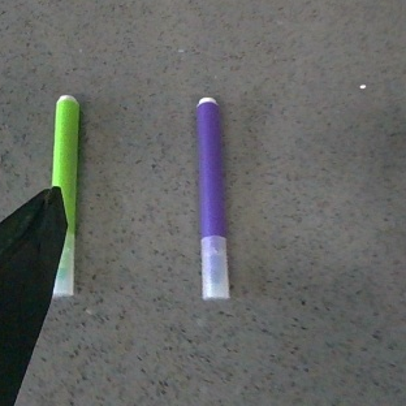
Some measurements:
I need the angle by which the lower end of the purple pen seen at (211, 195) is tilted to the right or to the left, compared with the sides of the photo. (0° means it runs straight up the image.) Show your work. Ends: lower (215, 299); upper (207, 98)
Result: to the right by 2 degrees
